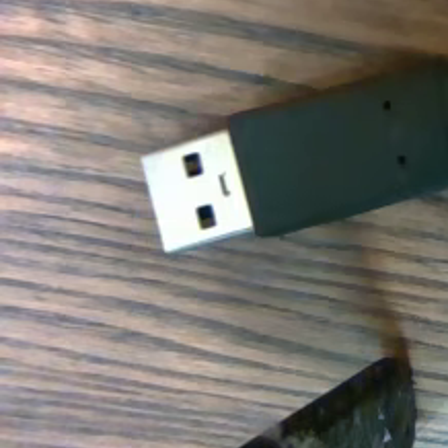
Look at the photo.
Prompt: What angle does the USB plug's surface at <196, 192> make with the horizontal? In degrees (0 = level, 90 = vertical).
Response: 16 deg

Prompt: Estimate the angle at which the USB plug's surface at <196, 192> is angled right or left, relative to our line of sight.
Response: Left by 44 deg

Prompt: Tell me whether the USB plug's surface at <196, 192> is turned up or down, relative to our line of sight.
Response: Down

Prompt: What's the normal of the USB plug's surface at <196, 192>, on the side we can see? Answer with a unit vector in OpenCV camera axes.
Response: (-0.66, 0.24, -0.71)

